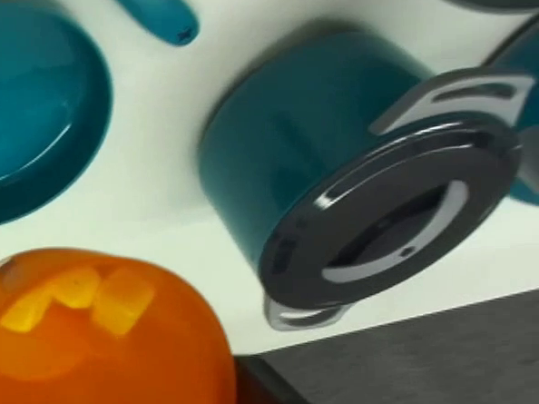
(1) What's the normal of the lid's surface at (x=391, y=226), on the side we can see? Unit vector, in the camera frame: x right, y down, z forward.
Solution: [0.45, 0.62, -0.64]
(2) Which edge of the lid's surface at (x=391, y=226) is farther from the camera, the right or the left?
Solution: right
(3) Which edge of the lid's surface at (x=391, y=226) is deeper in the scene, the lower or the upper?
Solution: lower
